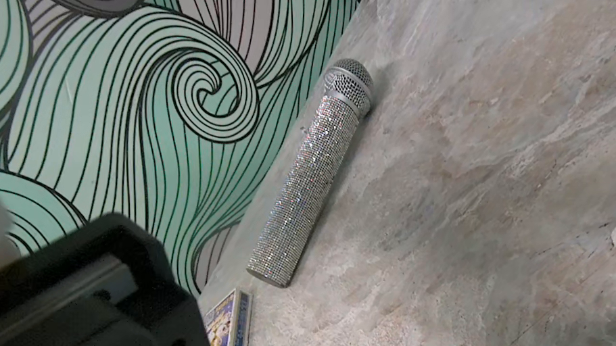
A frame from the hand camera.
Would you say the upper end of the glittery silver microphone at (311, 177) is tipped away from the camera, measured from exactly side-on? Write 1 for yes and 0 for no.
1
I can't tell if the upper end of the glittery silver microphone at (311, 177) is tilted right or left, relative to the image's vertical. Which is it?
right
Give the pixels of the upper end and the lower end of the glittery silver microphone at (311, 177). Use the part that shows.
(362, 64) and (264, 280)
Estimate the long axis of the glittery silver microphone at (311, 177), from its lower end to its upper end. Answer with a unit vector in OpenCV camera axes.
[0.46, -0.83, 0.31]
